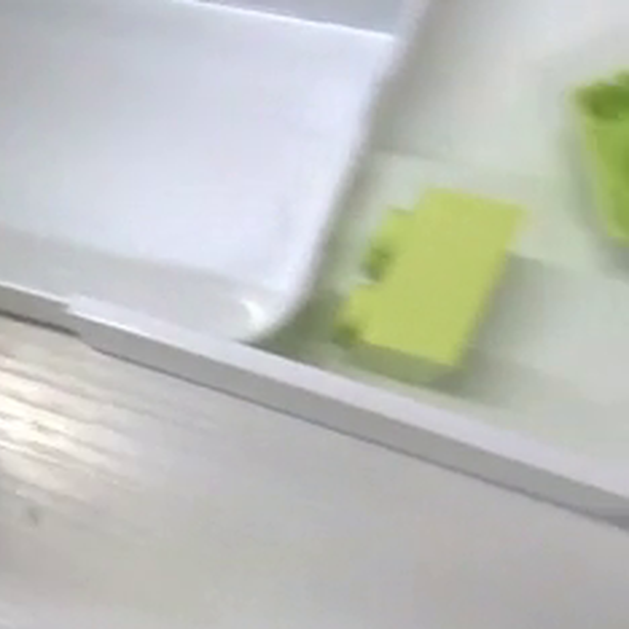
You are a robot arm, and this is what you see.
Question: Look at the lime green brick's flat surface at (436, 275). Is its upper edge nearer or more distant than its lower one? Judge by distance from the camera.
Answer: More distant

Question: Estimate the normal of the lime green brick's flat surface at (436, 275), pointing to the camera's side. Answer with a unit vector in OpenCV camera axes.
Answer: x=0.06, y=-0.19, z=-0.98

